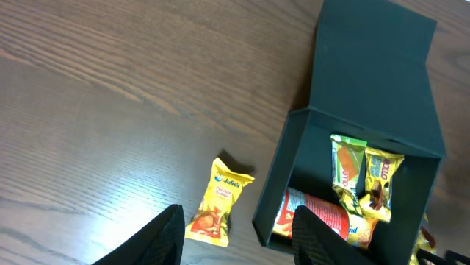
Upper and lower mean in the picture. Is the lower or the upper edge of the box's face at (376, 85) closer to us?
The lower edge.
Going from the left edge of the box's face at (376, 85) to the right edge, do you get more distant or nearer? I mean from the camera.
More distant.
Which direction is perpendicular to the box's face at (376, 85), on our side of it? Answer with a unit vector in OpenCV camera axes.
[0.22, -0.43, -0.87]
